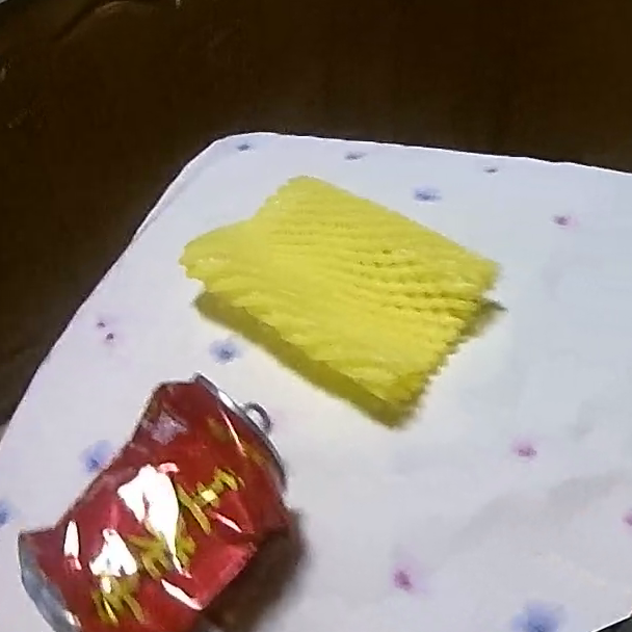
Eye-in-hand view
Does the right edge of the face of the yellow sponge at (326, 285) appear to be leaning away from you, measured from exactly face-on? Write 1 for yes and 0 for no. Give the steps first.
Normal (right, down, forward): [-0.13, -0.69, -0.71]
Result: 0
